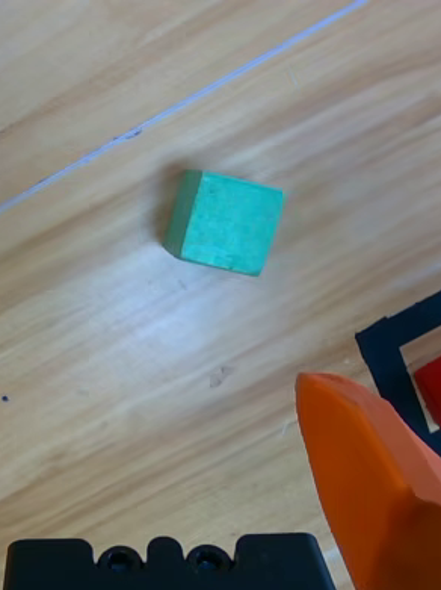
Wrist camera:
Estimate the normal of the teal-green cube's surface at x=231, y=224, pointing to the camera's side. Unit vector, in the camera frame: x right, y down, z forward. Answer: (0.26, 0.21, -0.94)
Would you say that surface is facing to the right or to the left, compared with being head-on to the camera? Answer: Right.
